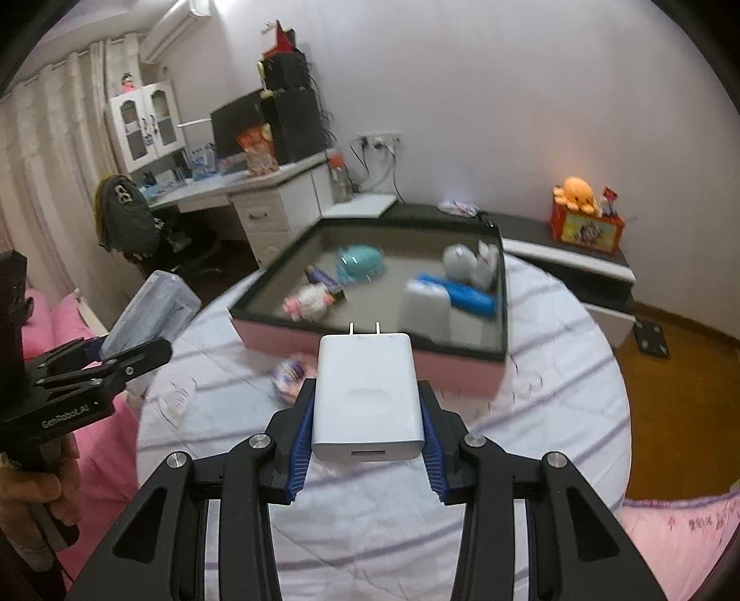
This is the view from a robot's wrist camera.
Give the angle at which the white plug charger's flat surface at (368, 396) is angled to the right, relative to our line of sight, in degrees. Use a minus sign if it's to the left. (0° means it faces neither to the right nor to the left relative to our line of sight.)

-1

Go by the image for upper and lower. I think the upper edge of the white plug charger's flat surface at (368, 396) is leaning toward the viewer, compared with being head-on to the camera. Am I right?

No

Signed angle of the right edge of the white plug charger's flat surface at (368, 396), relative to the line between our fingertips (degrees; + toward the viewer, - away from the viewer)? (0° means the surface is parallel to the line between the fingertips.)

2

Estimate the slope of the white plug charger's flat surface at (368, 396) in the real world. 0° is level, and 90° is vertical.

7°

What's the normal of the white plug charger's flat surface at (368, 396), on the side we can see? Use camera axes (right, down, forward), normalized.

(-0.02, -0.76, -0.65)

